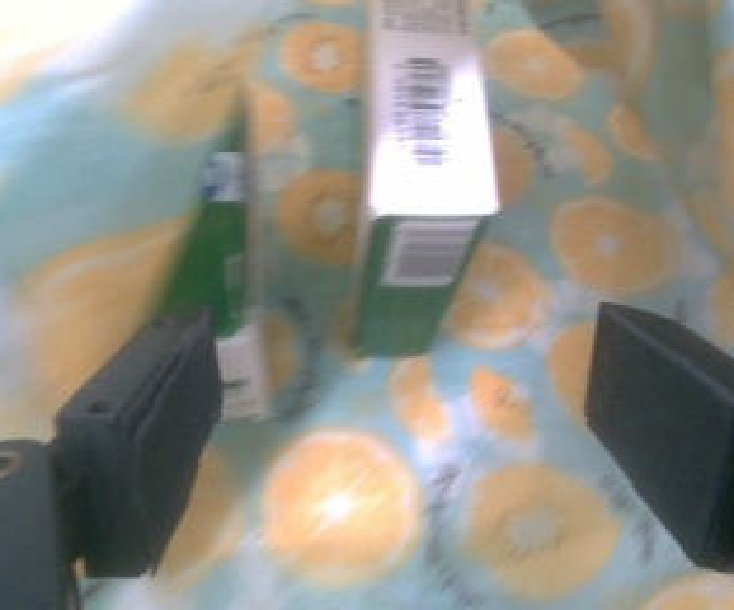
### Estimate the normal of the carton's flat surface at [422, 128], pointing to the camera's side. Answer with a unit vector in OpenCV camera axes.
[0.09, -0.40, -0.91]

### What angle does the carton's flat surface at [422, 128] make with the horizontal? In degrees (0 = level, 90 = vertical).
2 deg.

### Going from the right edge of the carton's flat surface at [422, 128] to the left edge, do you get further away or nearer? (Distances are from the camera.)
Nearer.

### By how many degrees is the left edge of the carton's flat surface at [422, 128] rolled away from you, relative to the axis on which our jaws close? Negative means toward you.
-3

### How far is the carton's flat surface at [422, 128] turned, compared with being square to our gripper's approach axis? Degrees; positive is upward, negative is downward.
41

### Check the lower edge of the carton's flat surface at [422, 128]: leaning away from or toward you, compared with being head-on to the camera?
Toward.

